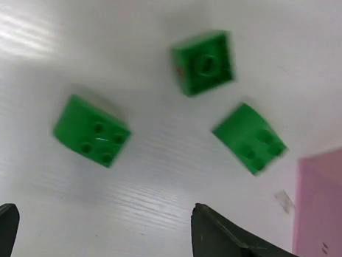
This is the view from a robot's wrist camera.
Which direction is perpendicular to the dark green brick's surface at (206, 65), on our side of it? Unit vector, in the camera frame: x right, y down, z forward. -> (0.29, 0.35, -0.89)
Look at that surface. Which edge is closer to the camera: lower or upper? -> The upper edge
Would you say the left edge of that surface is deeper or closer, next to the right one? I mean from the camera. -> Closer
